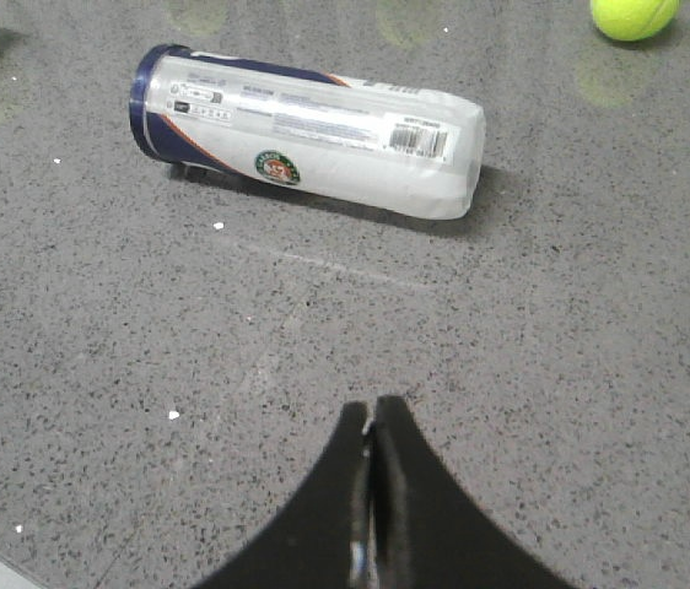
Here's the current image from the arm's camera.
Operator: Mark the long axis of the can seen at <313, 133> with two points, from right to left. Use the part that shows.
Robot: <480, 166> and <130, 96>
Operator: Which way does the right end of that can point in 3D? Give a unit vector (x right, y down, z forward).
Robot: [0.93, 0.24, -0.26]
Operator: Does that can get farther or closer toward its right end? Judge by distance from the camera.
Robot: closer
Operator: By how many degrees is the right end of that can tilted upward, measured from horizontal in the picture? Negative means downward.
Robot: -11
